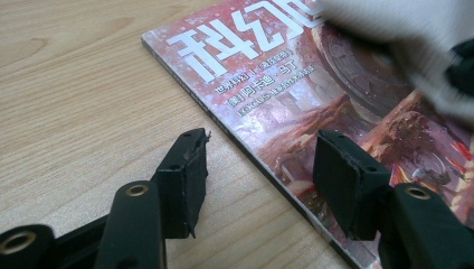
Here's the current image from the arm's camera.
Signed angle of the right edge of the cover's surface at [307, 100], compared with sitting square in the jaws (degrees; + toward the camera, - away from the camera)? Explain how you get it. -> Normal (right, down, forward): (0.09, -0.50, -0.86)
Line between the fingertips: (1.00, 0.00, 0.00)
Result: -5
